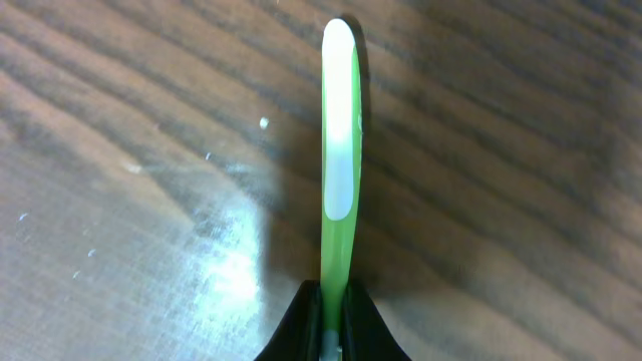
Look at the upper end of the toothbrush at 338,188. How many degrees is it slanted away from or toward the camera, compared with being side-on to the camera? Toward the camera by 6°.
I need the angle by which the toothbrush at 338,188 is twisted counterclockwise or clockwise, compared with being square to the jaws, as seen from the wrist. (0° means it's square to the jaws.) Clockwise by 2°.
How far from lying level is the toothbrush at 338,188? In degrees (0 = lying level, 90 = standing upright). 6°.
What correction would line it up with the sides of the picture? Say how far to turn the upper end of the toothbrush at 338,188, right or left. Turn it left by 3°.
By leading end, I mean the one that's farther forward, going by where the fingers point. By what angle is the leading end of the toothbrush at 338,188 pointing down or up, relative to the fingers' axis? Up by 67°.
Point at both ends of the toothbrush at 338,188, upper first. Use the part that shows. 346,19 and 330,360
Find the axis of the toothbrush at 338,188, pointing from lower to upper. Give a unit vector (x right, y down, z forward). x=0.04, y=-1.00, z=-0.05
